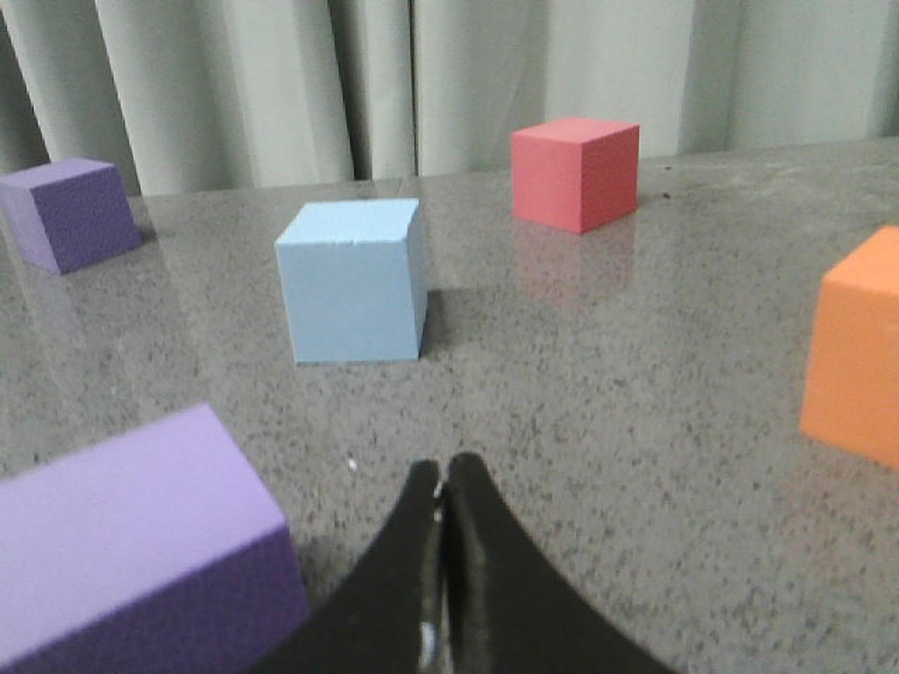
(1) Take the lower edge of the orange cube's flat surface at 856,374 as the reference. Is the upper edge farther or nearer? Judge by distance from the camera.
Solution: Nearer.
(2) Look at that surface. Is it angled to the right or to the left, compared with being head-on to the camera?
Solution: To the left.
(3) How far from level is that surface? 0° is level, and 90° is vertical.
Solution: 90 degrees.
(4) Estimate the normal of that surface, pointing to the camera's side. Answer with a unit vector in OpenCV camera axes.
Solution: [-0.72, 0.38, -0.58]
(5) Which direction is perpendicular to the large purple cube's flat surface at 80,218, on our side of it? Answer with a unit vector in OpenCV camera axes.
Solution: [0.80, 0.22, -0.56]
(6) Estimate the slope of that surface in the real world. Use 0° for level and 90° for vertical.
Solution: 89 degrees.
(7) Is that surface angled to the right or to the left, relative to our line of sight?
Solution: To the right.
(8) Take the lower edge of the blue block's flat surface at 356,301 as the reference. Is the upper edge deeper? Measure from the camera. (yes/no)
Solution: No.
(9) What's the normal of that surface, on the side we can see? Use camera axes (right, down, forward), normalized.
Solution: [-0.05, 0.48, -0.88]
